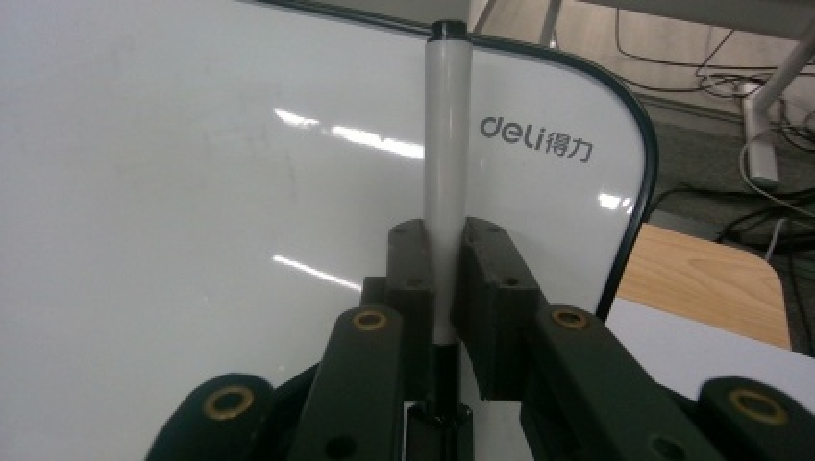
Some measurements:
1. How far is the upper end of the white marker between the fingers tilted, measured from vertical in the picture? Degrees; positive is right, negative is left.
1
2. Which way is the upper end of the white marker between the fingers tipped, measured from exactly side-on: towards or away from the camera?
towards the camera
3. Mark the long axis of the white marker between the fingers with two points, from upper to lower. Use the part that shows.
(448, 21) and (443, 343)
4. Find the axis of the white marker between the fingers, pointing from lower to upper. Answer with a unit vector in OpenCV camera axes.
[-0.01, -0.96, -0.28]
